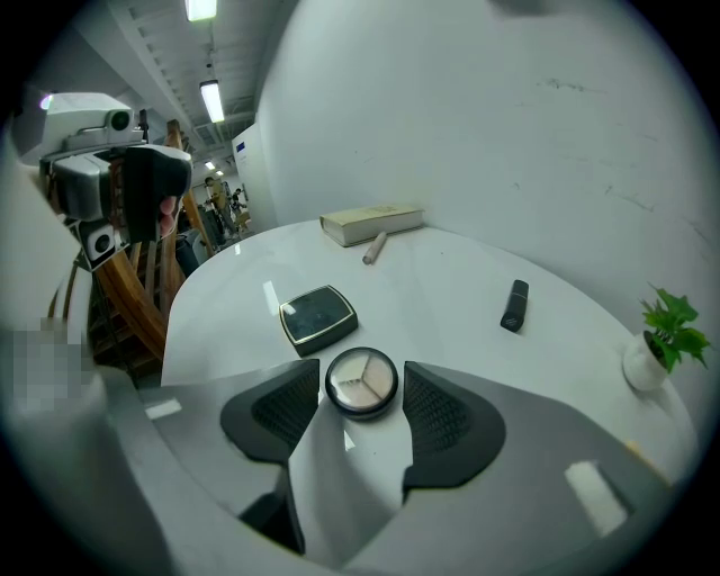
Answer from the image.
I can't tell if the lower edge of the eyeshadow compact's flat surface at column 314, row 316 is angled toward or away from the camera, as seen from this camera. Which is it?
Toward.
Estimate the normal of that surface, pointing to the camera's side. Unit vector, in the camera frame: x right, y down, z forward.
[-0.09, -0.79, -0.60]
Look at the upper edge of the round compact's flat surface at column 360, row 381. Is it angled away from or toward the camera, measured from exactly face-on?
Away.
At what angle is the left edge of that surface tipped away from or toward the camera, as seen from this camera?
6° away.
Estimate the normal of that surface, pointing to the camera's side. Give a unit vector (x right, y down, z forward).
[-0.10, -0.78, -0.62]
